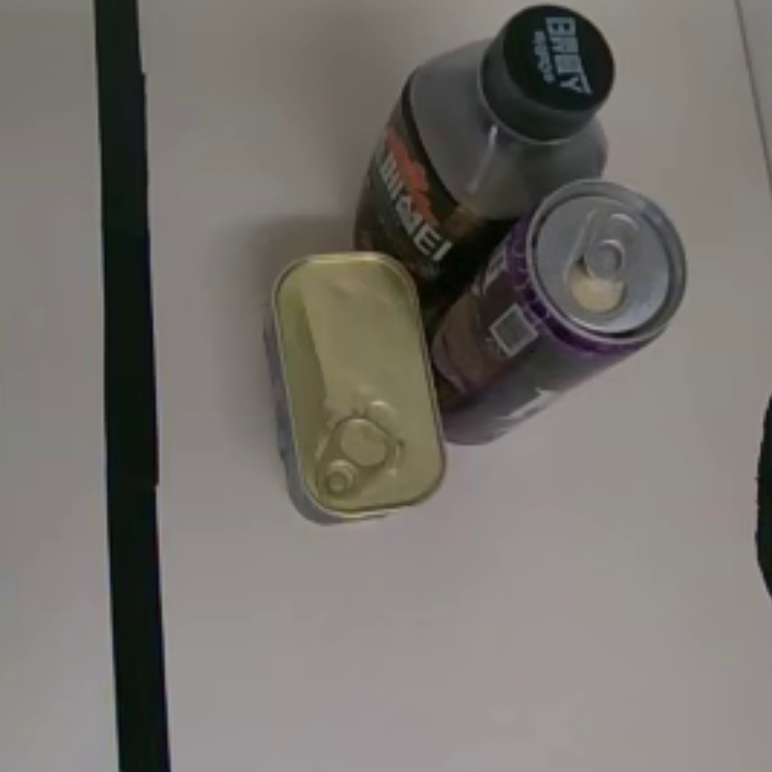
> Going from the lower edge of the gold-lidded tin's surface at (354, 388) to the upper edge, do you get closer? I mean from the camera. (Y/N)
N
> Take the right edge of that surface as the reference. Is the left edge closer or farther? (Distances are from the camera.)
Closer
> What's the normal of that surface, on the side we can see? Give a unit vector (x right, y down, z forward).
x=0.18, y=-0.22, z=-0.96
